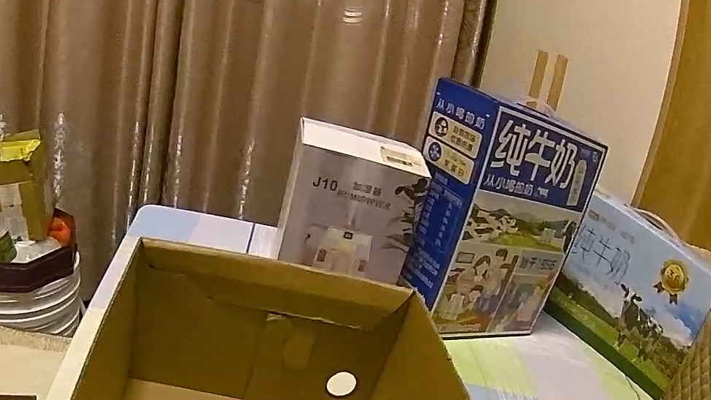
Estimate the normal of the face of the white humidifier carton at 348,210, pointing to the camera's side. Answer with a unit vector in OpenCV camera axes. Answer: x=0.08, y=0.33, z=-0.94
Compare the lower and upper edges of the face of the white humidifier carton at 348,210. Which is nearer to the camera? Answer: The upper edge.
